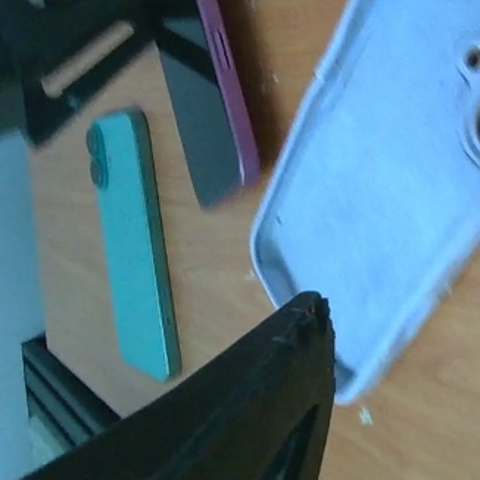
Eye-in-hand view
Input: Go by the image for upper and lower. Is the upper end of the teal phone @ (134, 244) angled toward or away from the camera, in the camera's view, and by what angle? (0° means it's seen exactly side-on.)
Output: 10 deg toward
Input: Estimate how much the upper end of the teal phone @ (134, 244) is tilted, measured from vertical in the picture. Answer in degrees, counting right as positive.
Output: -8
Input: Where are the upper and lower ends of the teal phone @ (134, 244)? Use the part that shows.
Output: (116, 110) and (153, 384)
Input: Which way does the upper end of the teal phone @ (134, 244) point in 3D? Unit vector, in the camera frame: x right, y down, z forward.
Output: (-0.15, -0.97, -0.18)
